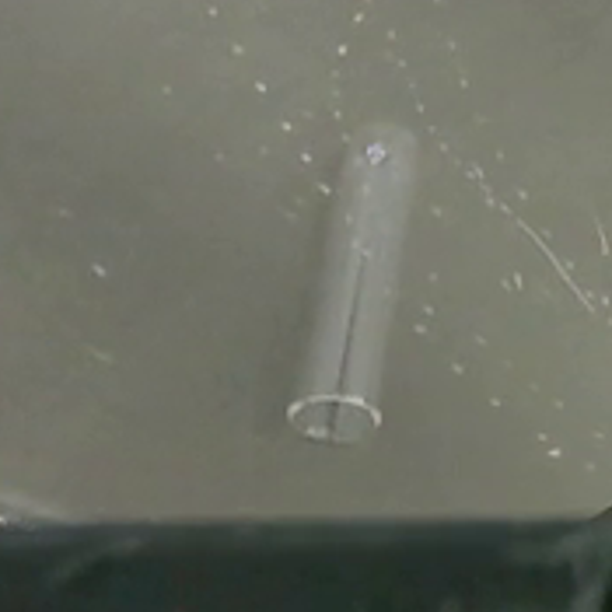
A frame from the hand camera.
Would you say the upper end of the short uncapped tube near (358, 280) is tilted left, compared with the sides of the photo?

No

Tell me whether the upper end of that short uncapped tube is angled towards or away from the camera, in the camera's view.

Away

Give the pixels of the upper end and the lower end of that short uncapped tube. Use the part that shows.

(387, 123) and (328, 442)

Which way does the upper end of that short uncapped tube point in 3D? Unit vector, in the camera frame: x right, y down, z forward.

(0.14, -0.81, 0.56)

